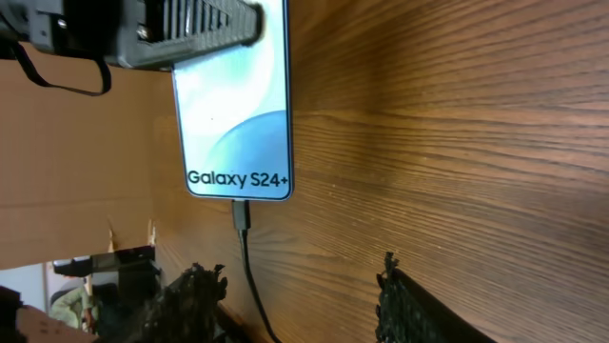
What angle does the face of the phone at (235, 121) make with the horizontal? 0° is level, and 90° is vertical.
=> 37 degrees.
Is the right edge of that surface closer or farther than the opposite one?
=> Closer.
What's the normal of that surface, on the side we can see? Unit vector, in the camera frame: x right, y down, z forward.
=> x=-0.23, y=0.23, z=-0.95
